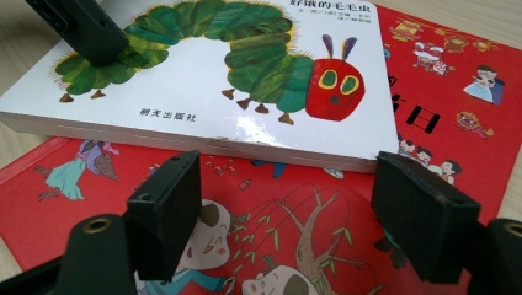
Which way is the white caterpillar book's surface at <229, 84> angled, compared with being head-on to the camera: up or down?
up
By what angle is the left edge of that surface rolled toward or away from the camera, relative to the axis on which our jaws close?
0 degrees
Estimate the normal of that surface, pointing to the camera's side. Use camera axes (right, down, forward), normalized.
(0.00, -0.57, -0.82)
